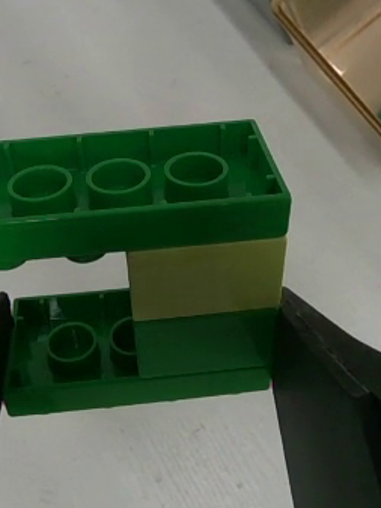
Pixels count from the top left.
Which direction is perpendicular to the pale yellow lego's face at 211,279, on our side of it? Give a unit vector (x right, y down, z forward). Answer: [0.13, 0.58, -0.81]
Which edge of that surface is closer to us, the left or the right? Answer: left
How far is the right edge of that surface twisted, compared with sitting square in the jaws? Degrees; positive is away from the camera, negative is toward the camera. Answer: 5
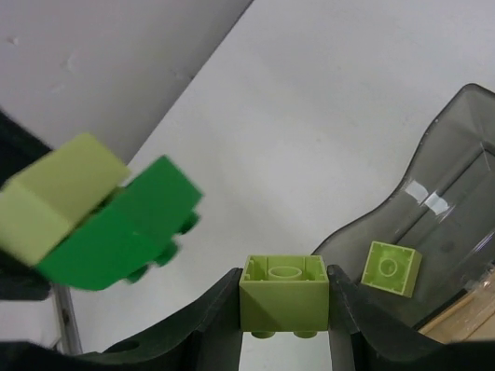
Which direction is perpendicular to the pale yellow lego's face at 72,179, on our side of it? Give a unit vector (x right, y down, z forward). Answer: [0.64, -0.49, -0.59]
